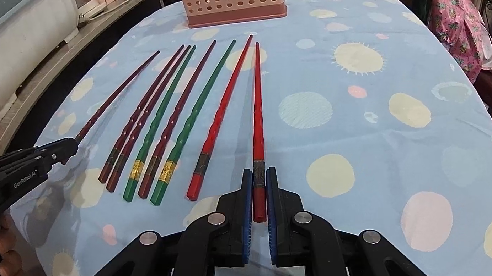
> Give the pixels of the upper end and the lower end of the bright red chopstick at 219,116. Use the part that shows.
251,34 and 190,200
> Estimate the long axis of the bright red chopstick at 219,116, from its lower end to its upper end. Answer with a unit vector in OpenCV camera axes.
(0.19, -0.79, 0.58)
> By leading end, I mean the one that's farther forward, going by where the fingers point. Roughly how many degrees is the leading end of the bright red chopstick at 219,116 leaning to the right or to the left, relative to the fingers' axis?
to the right by 11 degrees
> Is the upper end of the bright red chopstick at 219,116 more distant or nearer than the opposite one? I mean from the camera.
more distant
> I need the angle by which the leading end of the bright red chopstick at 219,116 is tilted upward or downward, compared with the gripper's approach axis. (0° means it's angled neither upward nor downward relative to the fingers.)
upward by 35 degrees
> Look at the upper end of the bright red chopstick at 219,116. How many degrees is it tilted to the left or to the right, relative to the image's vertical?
to the right by 20 degrees
